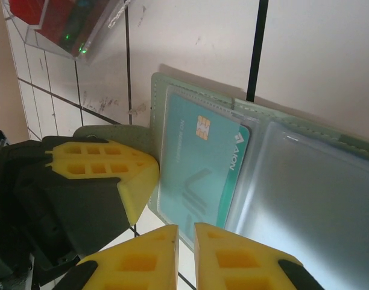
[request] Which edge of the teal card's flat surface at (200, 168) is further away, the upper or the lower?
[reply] the lower edge
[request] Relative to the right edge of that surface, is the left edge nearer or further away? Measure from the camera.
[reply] further away
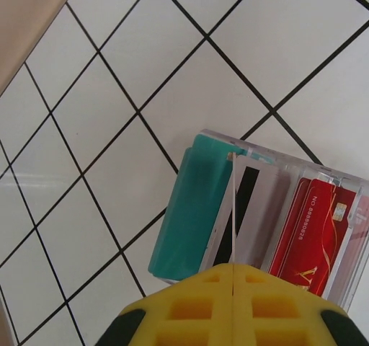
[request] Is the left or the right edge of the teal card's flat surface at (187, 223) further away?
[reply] the left edge
